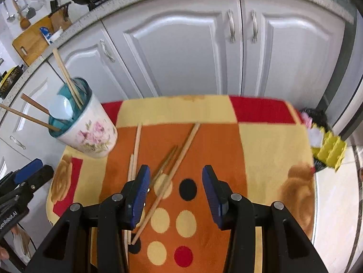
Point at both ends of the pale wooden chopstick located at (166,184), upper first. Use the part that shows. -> (198,122) and (132,244)
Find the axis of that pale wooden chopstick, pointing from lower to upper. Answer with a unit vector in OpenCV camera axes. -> (0.44, -0.82, 0.37)
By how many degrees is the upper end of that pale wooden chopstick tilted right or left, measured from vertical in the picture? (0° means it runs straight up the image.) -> 29 deg right
